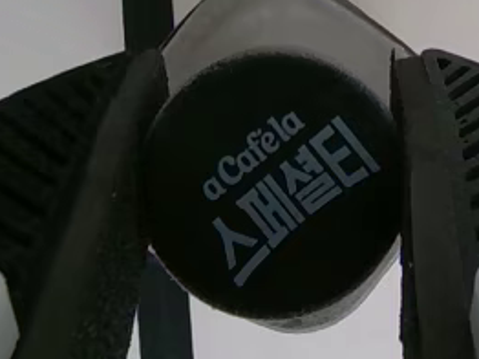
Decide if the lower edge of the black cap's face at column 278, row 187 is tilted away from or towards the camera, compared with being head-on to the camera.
away from the camera
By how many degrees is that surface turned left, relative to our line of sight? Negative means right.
6
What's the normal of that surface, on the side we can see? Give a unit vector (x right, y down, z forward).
(-0.16, 0.24, -0.96)
